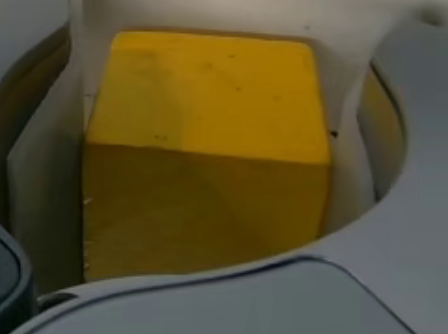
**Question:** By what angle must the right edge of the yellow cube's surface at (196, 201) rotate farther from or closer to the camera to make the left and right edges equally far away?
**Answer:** turn it farther from the camera by 3°

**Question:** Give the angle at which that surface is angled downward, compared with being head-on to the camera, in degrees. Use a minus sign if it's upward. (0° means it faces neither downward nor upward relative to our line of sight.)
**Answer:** 33

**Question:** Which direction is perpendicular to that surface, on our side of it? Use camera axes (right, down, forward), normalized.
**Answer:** [-0.01, 0.50, -0.87]

